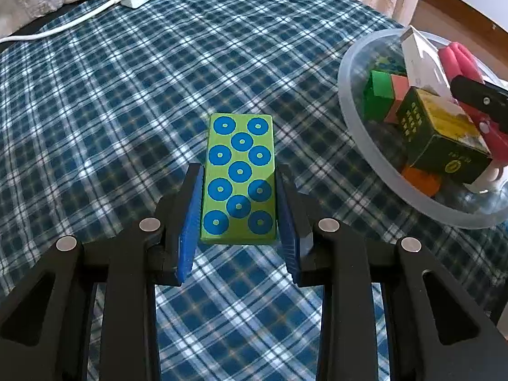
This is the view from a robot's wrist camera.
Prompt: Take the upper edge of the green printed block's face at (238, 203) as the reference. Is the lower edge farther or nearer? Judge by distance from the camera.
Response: nearer

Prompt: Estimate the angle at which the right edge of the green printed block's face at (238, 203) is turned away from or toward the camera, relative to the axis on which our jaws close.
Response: 1 degree toward the camera

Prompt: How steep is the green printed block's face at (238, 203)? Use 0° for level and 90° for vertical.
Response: 7 degrees

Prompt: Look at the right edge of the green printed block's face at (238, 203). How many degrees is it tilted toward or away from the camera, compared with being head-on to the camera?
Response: 1 degree away from the camera

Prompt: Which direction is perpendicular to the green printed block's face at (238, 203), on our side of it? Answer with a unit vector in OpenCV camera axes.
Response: [0.06, -0.27, -0.96]

